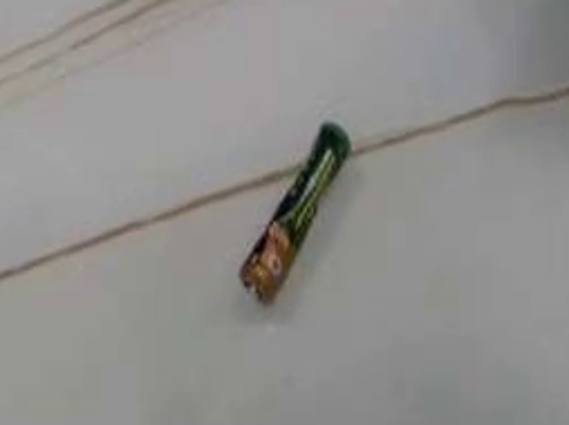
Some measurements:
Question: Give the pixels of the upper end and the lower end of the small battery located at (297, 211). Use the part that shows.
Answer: (341, 128) and (252, 294)

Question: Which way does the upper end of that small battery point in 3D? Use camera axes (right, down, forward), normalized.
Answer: [0.53, -0.72, 0.44]

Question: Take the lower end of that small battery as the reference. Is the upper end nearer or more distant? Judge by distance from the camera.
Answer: more distant

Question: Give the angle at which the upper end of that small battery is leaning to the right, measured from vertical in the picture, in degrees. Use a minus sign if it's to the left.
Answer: 28

